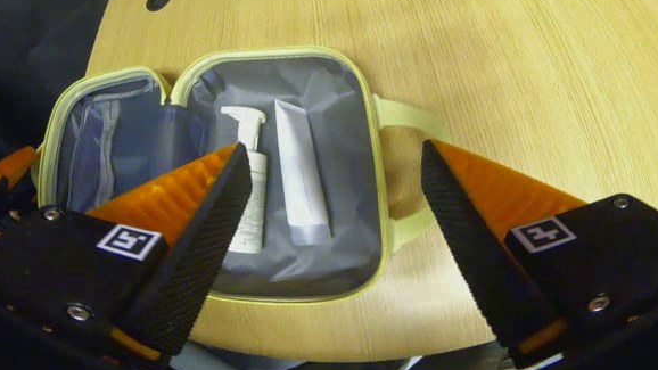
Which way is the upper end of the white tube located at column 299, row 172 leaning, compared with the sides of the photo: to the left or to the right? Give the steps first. Ends: upper column 288, row 99; lower column 313, row 244
Result: left
